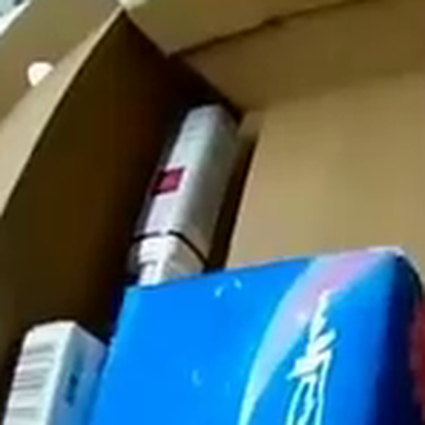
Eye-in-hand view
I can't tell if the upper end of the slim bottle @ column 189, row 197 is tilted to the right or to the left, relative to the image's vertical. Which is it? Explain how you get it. Ends: upper column 222, row 106; lower column 161, row 289
Result: Right
